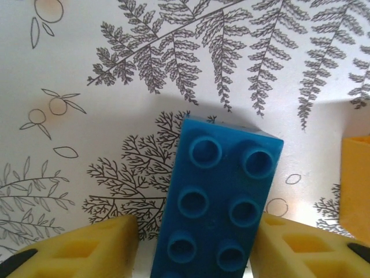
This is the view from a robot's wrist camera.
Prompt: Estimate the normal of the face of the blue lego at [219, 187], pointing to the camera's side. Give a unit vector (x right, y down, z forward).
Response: x=0.00, y=0.20, z=-0.98

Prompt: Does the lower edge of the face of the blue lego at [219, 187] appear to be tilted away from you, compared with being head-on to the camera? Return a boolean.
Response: true

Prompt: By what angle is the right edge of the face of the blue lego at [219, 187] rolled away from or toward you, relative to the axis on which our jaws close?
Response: 1 degree away from me

